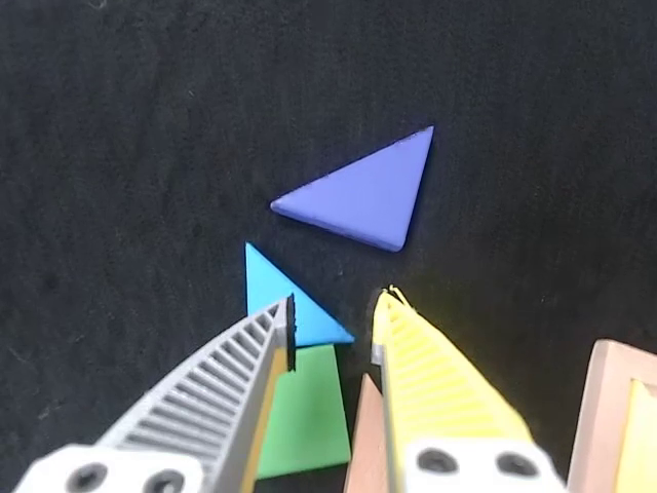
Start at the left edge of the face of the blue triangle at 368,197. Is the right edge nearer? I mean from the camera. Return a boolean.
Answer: False
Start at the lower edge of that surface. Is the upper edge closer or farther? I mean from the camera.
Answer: Farther
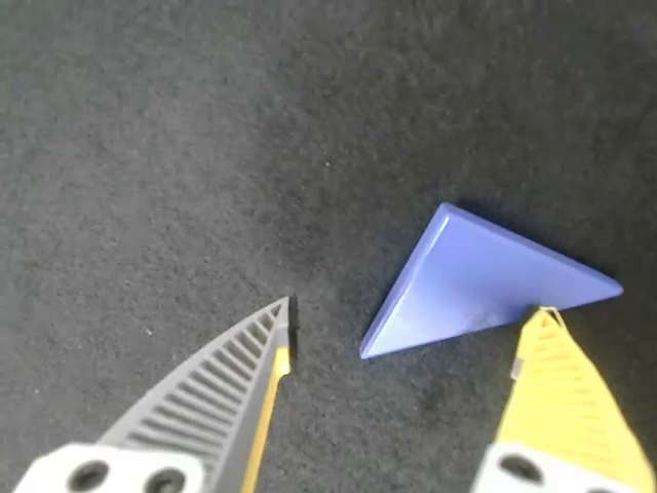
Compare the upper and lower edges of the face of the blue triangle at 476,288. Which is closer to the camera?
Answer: The upper edge
